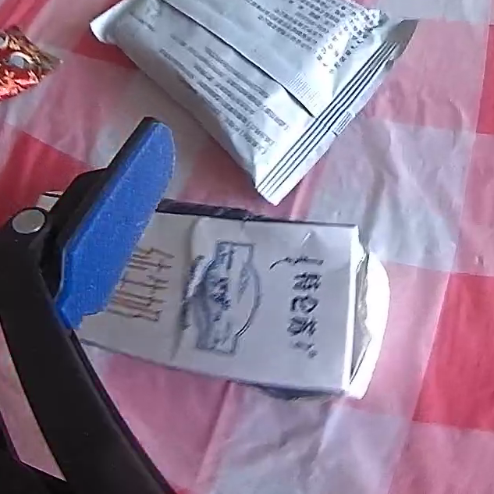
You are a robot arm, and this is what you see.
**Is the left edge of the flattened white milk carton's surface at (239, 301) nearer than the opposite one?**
no

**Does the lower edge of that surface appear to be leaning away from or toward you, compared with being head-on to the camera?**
toward me

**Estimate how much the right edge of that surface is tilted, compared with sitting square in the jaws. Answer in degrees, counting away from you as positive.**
-6

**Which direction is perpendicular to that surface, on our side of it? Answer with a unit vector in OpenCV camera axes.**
[-0.28, -0.33, -0.90]

